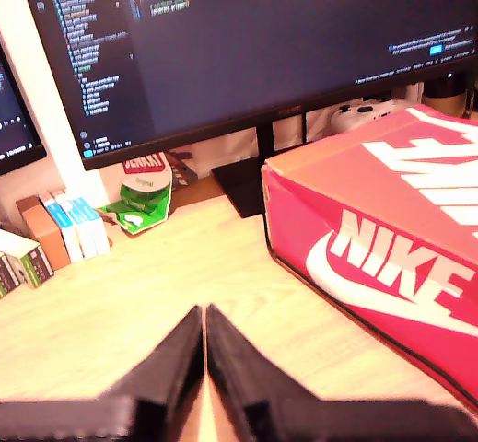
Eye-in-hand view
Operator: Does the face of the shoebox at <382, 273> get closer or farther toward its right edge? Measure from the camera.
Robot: Closer.
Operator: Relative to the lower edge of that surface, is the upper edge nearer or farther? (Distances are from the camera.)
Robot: Nearer.
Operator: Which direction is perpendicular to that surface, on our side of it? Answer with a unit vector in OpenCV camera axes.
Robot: (-0.85, 0.29, -0.44)
